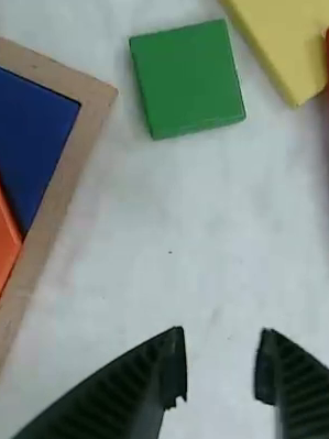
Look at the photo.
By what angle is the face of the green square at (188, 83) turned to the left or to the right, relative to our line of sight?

3° right

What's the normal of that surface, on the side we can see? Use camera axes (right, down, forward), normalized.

[0.00, -0.02, -1.00]

